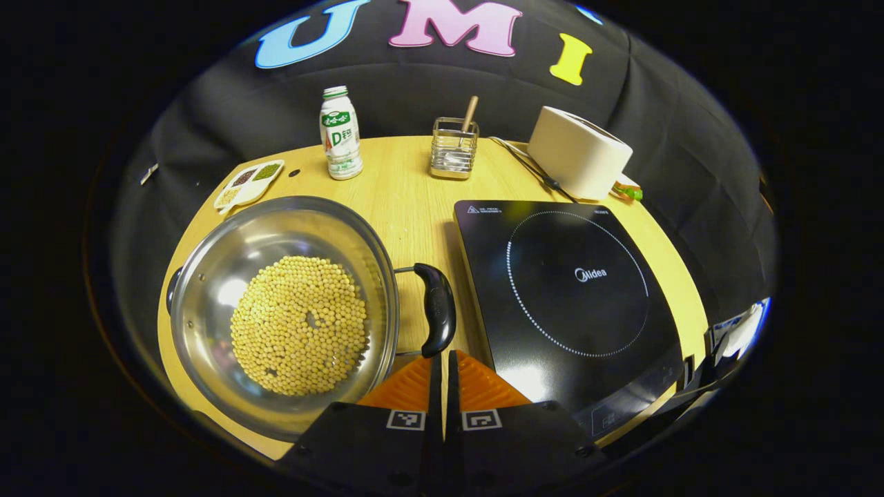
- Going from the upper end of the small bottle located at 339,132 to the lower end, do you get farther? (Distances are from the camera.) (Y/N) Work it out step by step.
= Ends: lower 347,178; upper 334,87
Axis, upper to lower (right, down, forward): x=-0.04, y=0.68, z=0.73
Result: Y
